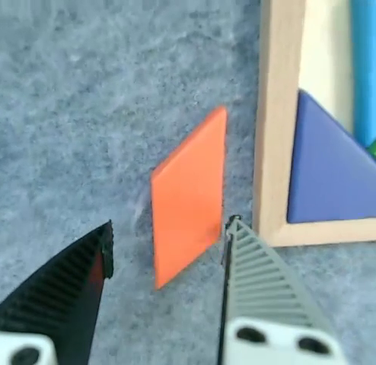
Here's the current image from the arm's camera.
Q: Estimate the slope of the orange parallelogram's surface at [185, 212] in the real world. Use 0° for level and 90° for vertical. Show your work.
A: Normal (right, down, forward): (0.15, 0.41, -0.90)
Up: (0.12, 0.40, -0.91)
Result: 2°
